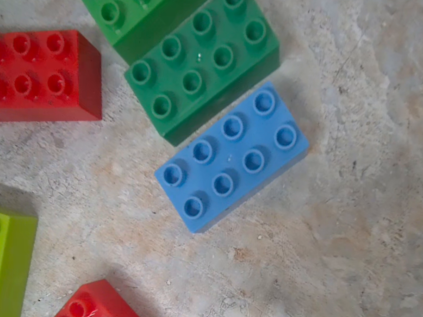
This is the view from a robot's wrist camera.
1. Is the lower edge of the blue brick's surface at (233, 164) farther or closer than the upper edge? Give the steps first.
Normal (right, down, forward): x=-0.24, y=-0.23, z=-0.94
Result: Closer
